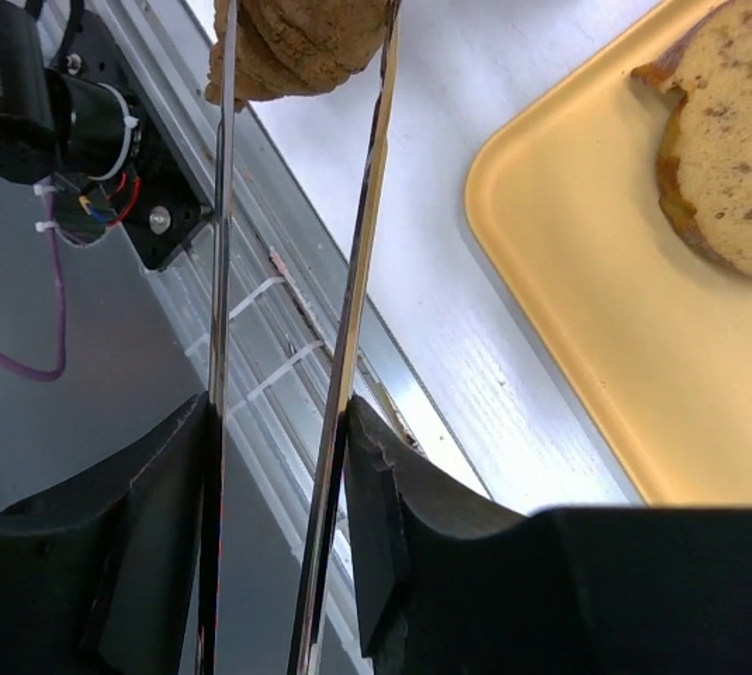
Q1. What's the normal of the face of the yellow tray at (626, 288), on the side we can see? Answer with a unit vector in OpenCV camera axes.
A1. [-0.39, 0.08, -0.92]

